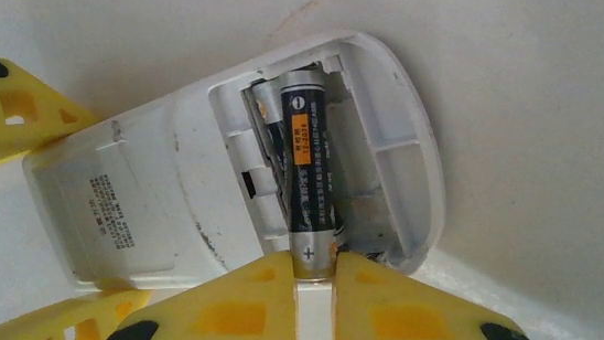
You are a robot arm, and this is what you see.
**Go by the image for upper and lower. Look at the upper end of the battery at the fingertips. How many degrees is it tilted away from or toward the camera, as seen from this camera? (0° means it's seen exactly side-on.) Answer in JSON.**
{"direction": "toward", "degrees": 1}

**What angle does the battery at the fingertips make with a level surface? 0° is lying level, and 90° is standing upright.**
15 deg

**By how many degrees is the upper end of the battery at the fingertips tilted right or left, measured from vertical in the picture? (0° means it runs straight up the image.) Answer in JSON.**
{"direction": "left", "degrees": 4}

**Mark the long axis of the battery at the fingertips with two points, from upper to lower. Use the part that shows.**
(299, 69) and (315, 280)

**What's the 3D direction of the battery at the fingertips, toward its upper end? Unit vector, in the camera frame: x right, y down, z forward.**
x=-0.08, y=-1.00, z=-0.01

